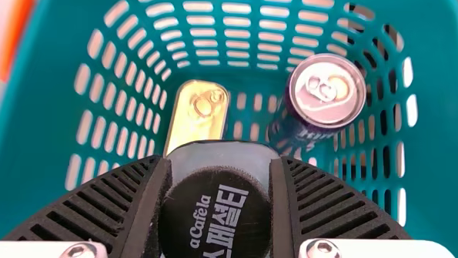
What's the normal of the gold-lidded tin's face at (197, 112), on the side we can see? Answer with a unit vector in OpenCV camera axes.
x=-0.06, y=-0.23, z=-0.97
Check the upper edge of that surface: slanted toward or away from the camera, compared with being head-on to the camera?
away from the camera
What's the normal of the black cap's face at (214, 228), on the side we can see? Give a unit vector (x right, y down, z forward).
x=-0.07, y=-0.04, z=-1.00
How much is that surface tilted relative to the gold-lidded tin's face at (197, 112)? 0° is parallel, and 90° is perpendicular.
11 degrees
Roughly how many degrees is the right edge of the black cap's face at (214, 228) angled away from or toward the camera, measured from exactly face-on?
toward the camera by 7 degrees
